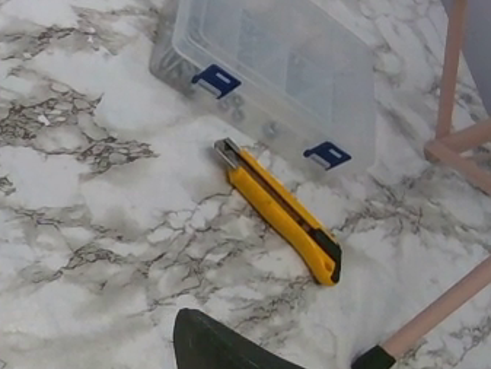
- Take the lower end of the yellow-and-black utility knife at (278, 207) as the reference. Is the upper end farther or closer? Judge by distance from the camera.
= Closer.
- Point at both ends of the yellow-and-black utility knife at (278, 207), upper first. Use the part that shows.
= (216, 142) and (344, 277)
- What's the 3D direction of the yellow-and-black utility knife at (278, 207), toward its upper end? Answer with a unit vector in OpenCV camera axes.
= [-0.64, -0.71, -0.29]
